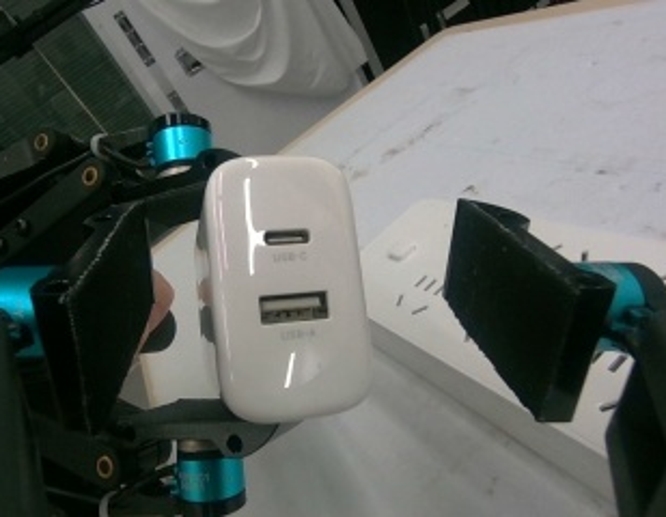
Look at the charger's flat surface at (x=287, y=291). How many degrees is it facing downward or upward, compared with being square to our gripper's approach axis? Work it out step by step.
Normal (right, down, forward): [0.27, -0.16, -0.95]
Fingers: [-0.15, -0.30, 0.94]
Result: Up by 27 deg.
